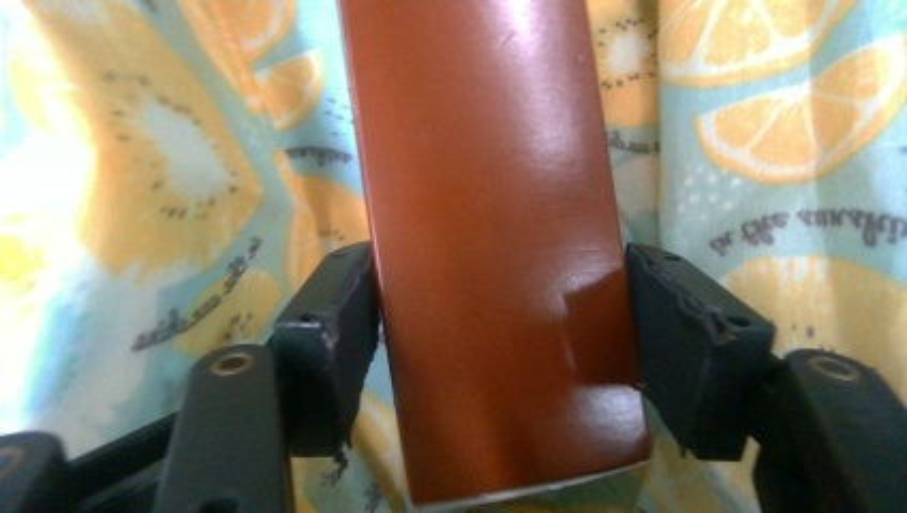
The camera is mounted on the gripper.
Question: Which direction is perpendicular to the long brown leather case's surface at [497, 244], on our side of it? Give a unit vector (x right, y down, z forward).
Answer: x=0.01, y=-0.04, z=-1.00

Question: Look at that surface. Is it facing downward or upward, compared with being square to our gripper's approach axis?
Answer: upward

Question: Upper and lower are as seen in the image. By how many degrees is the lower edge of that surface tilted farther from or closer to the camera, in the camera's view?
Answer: 4° closer to the camera

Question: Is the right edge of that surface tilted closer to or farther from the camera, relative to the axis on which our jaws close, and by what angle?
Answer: 0°

